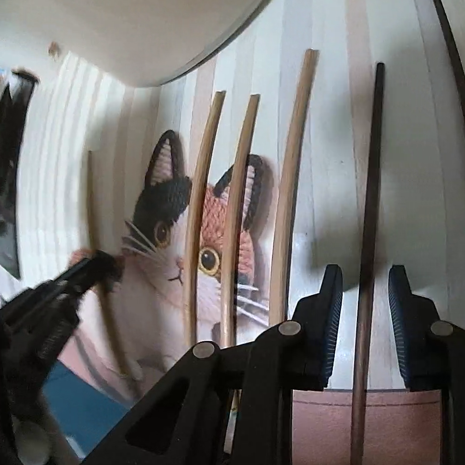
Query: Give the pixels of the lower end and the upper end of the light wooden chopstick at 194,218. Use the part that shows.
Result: 191,347 and 220,90
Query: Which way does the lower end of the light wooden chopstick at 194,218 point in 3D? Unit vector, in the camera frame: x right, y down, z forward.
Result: [-0.13, 0.98, 0.13]
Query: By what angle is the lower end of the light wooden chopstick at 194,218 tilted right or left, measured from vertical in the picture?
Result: 7° left
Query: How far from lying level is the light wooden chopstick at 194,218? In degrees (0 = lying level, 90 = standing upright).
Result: 0°
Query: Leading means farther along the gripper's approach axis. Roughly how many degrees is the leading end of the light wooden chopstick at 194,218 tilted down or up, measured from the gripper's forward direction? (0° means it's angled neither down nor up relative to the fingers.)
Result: 73° up
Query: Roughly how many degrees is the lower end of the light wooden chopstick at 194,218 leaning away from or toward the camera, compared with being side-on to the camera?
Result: 7° away
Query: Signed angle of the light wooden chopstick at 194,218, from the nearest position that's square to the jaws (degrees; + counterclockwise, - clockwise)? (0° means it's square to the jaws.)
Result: -9
